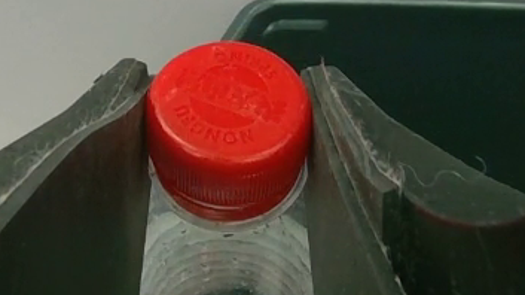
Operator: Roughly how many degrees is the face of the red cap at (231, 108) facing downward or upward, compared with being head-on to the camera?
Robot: Up by 33 degrees
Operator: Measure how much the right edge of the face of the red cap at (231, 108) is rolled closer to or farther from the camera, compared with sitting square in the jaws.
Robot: Farther by 3 degrees
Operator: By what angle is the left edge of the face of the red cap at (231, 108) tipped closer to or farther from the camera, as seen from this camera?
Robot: Closer by 3 degrees
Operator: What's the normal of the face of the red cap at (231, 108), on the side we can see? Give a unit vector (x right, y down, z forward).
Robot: x=0.07, y=-0.50, z=-0.86
